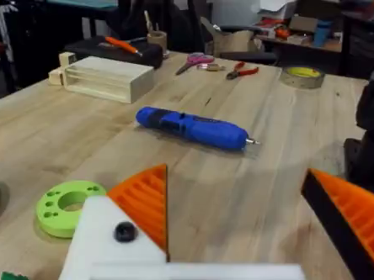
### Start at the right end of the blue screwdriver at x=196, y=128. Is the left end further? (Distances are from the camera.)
Yes.

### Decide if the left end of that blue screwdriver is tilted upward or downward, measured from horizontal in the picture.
Upward.

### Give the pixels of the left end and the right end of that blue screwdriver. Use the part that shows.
x=136, y=112 and x=257, y=144

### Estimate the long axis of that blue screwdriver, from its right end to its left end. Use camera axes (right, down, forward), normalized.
(-0.90, -0.26, 0.36)

